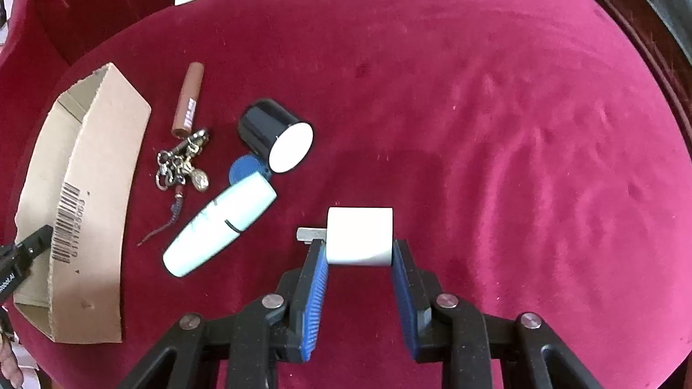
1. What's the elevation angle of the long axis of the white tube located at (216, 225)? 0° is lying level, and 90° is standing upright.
2°
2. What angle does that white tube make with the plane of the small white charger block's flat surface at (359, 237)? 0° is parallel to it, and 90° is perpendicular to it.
3°
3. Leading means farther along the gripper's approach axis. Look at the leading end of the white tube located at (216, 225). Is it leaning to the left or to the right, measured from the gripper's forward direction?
right
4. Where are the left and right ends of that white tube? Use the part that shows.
(168, 271) and (267, 180)
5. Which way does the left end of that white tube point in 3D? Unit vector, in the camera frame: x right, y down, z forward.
x=-0.75, y=0.65, z=-0.10
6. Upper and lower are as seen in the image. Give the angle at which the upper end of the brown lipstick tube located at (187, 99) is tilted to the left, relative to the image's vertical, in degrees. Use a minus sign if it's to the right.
-13
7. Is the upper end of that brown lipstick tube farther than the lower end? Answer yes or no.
yes
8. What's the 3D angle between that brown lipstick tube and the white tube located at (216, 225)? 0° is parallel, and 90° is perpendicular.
57°
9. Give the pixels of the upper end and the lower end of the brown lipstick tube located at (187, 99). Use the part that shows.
(197, 62) and (180, 138)
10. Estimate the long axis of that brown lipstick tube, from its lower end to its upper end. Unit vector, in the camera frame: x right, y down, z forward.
x=-0.13, y=-0.94, z=0.30
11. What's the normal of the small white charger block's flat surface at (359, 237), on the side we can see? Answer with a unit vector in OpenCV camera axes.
x=-0.17, y=-0.25, z=-0.95
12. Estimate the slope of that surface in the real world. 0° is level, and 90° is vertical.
5°
